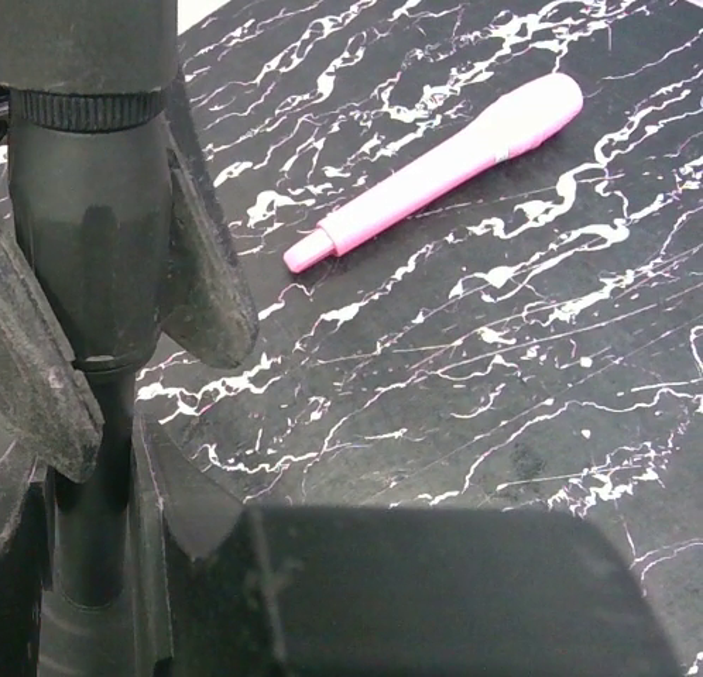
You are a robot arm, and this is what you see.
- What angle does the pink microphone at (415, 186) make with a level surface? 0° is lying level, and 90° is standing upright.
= 3 degrees
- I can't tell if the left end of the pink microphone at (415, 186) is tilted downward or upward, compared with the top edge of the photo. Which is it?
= down
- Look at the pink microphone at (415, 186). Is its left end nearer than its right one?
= yes
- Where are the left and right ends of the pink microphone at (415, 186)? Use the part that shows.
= (287, 266) and (577, 85)
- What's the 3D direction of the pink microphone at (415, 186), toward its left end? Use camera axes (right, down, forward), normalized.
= x=-0.83, y=0.53, z=-0.16
